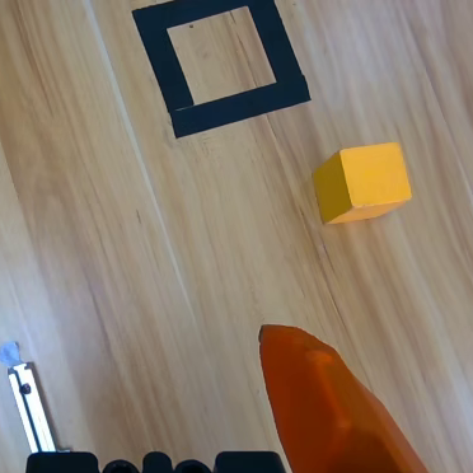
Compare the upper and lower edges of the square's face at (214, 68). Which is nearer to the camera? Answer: the lower edge
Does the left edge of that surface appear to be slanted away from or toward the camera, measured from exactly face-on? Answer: toward the camera
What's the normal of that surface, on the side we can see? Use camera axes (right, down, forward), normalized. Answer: x=0.26, y=-0.23, z=-0.94
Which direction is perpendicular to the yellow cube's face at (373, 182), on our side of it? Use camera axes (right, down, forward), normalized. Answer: x=0.26, y=-0.22, z=-0.94
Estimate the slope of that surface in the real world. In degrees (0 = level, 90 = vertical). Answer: 1°
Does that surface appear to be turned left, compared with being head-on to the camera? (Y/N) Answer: N
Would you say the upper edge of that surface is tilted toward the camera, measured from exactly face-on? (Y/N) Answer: N
